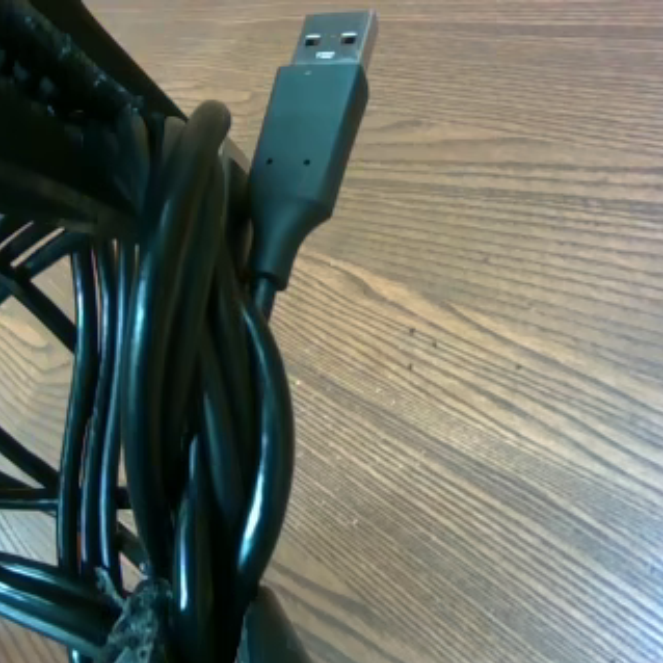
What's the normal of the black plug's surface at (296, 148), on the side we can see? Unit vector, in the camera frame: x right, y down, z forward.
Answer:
[-0.23, -0.32, -0.92]
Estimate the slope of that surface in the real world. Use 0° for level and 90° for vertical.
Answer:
17°
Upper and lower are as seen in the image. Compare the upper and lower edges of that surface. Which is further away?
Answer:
the upper edge
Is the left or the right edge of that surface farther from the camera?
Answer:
the left edge
